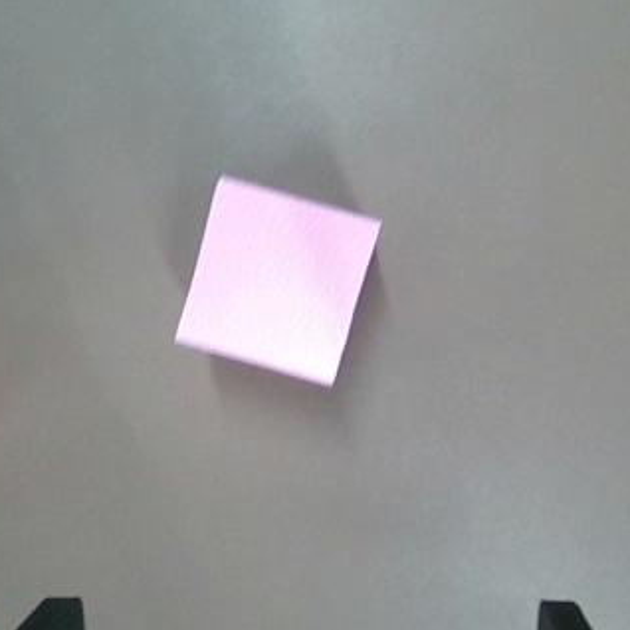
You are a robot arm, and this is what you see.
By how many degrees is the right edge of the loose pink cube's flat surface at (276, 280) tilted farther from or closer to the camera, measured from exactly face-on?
5° closer

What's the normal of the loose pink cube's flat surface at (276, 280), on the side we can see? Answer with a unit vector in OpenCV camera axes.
(-0.04, 0.02, -1.00)

